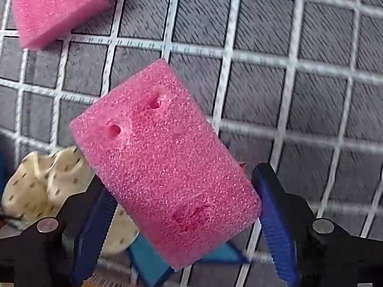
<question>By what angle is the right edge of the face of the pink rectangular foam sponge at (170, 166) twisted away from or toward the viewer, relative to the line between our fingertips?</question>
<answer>0°</answer>
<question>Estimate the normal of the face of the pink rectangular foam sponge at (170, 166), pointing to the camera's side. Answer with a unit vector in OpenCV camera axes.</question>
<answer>(0.03, 0.06, -1.00)</answer>
